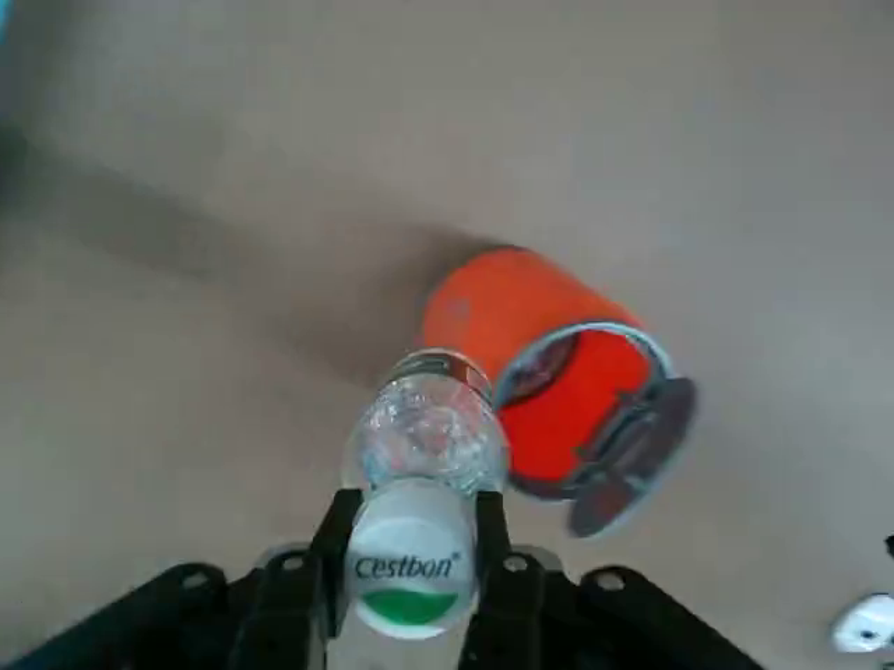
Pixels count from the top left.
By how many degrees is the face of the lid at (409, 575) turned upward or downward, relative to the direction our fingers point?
1 degree down

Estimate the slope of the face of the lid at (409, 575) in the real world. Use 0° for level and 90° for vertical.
20 degrees

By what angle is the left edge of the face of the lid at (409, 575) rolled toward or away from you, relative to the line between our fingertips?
1 degree toward

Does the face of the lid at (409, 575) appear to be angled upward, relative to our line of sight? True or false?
false

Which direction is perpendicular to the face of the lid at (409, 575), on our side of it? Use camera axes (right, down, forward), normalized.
[0.00, 0.13, -0.99]

